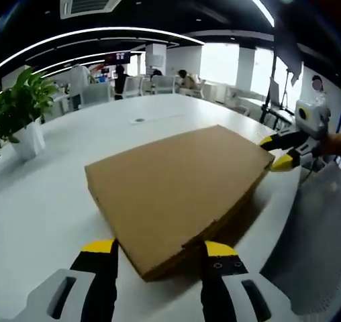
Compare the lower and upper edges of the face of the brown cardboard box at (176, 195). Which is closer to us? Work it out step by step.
Normal (right, down, forward): x=0.08, y=-0.81, z=-0.59
Result: lower
